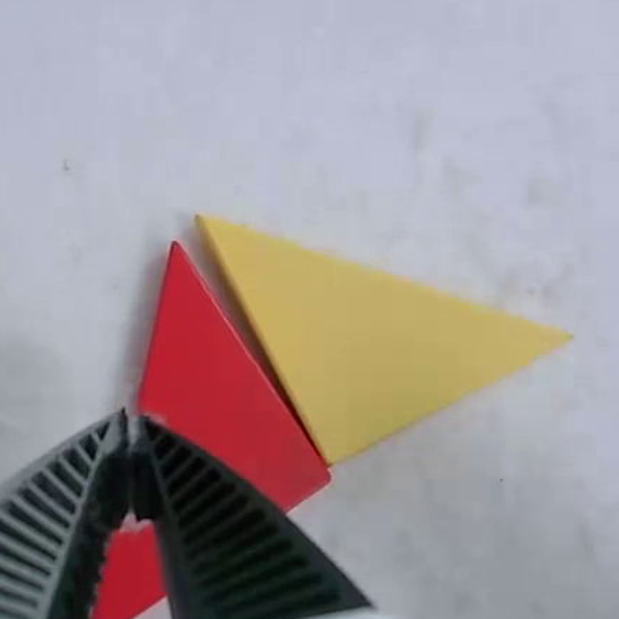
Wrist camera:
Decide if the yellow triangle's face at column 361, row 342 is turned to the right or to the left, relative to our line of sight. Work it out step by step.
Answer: Normal (right, down, forward): [0.23, -0.13, -0.96]
Result: Right.
